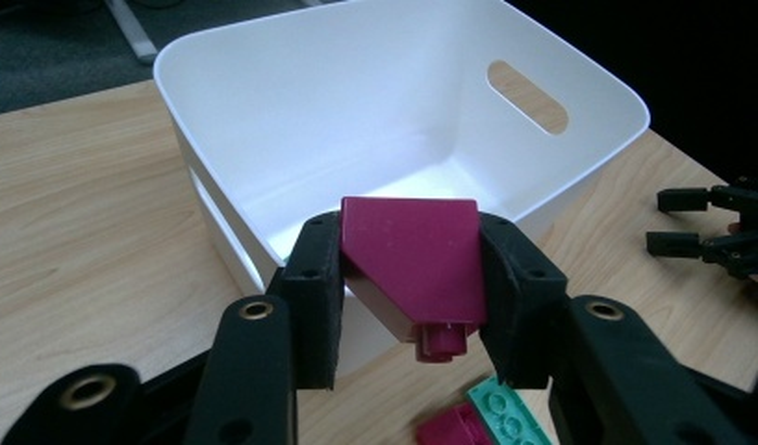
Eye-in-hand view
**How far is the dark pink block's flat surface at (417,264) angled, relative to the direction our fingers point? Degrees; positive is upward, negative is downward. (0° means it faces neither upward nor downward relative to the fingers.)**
42

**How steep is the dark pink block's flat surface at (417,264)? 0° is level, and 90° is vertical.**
15°

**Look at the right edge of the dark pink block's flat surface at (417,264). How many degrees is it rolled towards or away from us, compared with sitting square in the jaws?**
towards by 1°

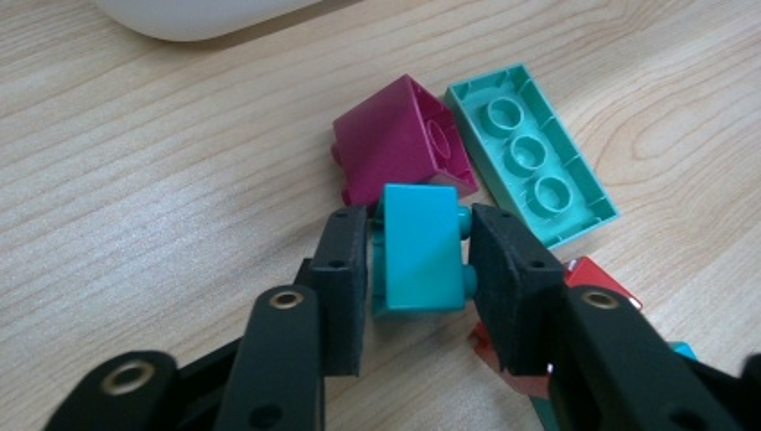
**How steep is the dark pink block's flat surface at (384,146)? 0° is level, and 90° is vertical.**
44°

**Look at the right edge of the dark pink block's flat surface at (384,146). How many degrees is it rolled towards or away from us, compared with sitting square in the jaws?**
towards by 34°

